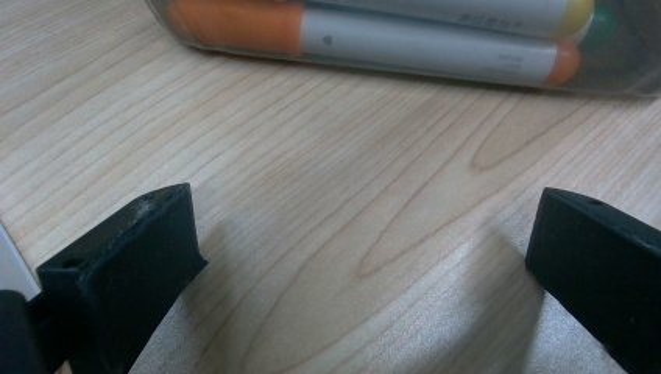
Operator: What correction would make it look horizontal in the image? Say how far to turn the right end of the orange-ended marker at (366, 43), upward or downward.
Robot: turn it 6 degrees upward
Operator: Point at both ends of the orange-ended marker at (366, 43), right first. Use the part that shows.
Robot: (578, 66) and (167, 23)
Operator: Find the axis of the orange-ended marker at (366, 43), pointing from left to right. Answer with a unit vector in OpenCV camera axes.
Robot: (0.99, 0.12, -0.04)
